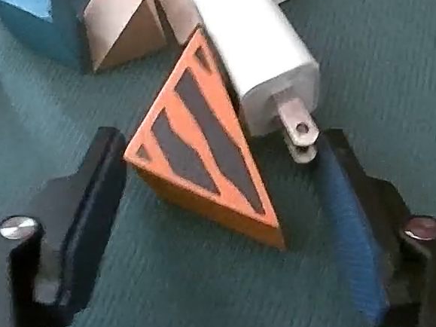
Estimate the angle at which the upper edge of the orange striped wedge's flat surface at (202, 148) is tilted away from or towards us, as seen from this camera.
Away by 20°
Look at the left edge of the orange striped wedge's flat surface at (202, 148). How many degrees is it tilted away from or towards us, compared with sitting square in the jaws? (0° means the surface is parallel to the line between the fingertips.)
Away by 2°
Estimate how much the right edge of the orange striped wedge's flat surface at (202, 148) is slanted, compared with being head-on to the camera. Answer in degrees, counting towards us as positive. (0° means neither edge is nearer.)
4
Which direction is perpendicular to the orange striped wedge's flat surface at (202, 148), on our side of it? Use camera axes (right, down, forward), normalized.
x=-0.03, y=-0.30, z=-0.95
